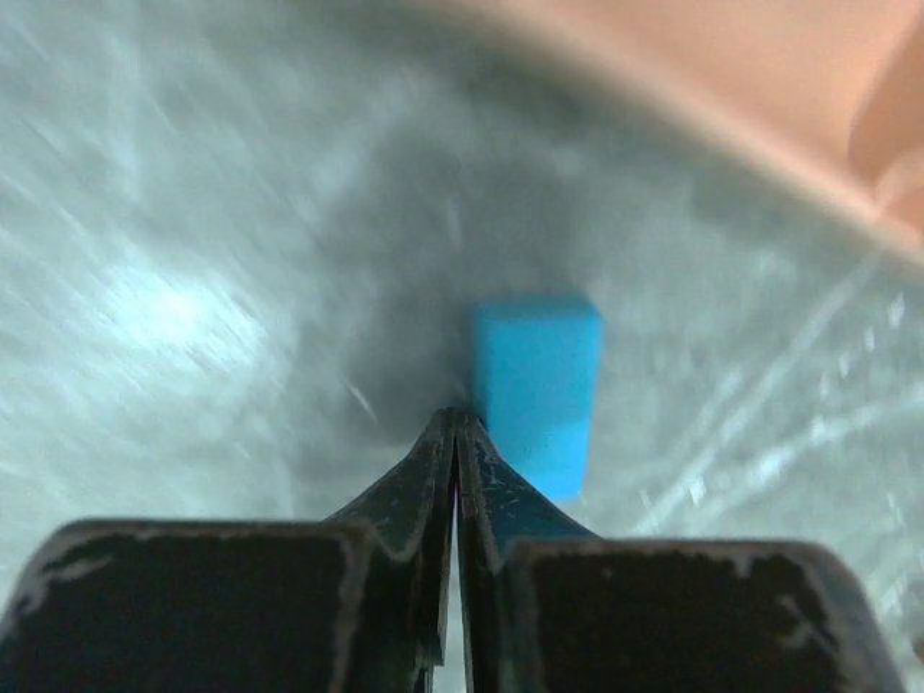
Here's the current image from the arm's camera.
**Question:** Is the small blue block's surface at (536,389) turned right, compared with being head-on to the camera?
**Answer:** yes

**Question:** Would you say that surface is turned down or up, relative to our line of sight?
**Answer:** down

